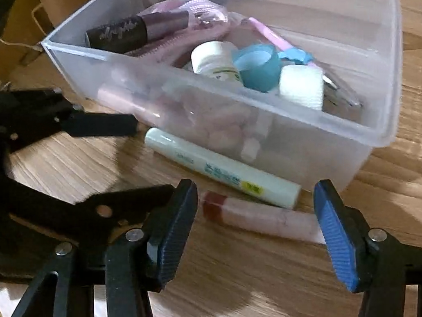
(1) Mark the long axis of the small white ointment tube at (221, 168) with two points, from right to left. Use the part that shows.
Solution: (297, 199) and (146, 134)
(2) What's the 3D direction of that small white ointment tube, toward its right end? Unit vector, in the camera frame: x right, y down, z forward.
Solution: (0.83, 0.35, -0.44)
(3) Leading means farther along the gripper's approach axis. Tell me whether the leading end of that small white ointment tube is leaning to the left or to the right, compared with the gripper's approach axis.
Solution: to the left
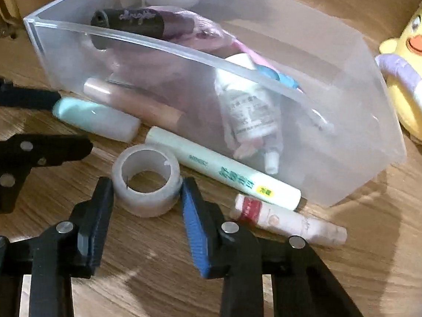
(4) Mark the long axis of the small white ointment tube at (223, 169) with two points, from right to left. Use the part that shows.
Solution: (297, 205) and (148, 132)
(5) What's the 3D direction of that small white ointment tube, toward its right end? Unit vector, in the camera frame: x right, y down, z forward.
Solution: (0.90, 0.43, -0.08)
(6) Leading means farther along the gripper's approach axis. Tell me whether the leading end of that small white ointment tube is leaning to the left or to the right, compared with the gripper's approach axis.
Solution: to the left
